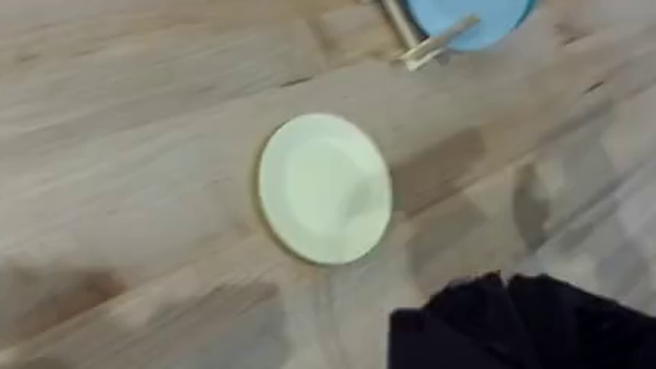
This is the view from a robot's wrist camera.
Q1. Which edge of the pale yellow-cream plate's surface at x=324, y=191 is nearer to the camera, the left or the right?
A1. the left edge

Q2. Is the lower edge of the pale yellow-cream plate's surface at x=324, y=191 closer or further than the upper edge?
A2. closer

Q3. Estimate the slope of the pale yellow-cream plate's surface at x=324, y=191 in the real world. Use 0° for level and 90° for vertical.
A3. 1°

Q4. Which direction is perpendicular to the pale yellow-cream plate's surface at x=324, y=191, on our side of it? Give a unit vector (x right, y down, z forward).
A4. x=0.50, y=-0.23, z=-0.84

